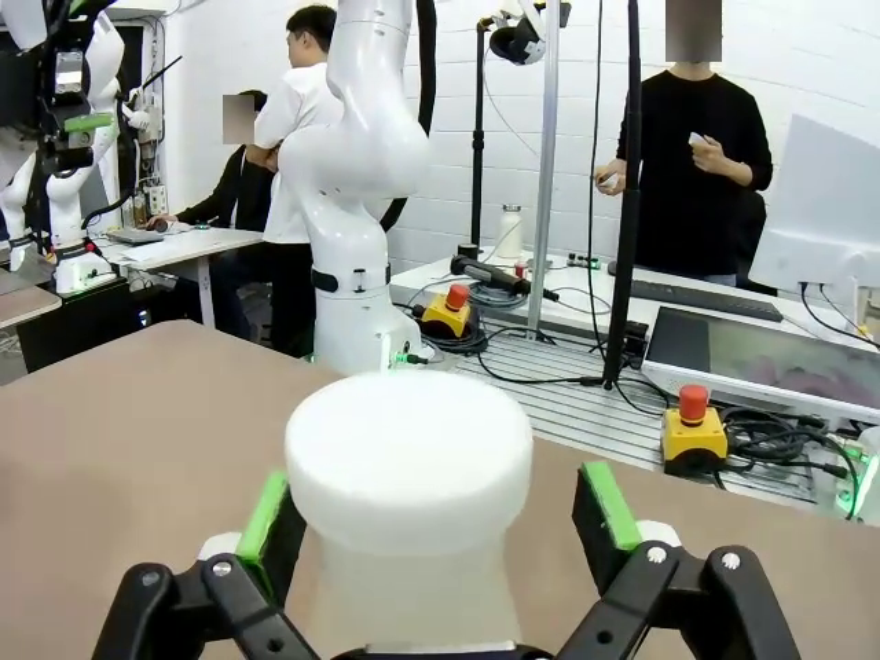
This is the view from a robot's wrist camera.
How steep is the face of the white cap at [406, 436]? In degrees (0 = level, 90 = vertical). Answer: 3°
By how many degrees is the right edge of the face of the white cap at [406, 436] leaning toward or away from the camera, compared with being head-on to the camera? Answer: 1° away from the camera
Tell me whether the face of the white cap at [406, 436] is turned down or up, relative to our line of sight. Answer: Up
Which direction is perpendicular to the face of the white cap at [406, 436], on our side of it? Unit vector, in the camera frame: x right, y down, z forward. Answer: (0.04, -0.92, -0.38)
